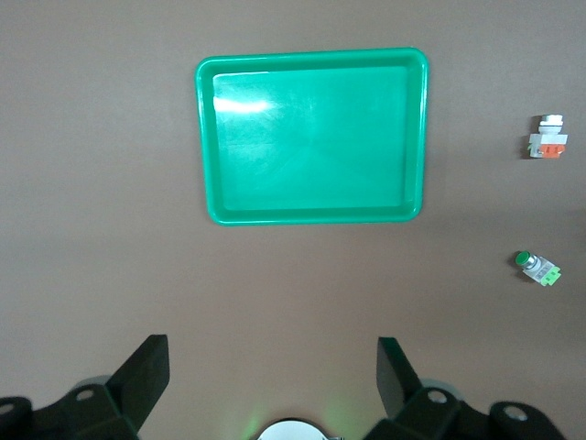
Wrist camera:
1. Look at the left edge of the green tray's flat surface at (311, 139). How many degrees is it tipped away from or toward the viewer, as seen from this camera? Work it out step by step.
Normal (right, down, forward): [-0.04, 0.26, -0.96]
Result: 0 degrees
